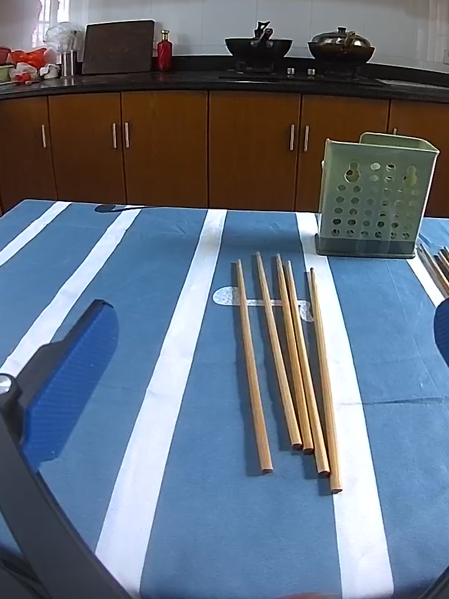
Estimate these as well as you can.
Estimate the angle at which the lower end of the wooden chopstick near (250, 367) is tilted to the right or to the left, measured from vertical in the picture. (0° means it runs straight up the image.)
8° right.

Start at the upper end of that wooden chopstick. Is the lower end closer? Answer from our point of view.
Yes.

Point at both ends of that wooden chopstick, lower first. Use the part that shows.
(266, 473) and (237, 260)

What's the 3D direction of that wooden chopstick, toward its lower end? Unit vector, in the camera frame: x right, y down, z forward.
[0.02, 0.59, -0.81]

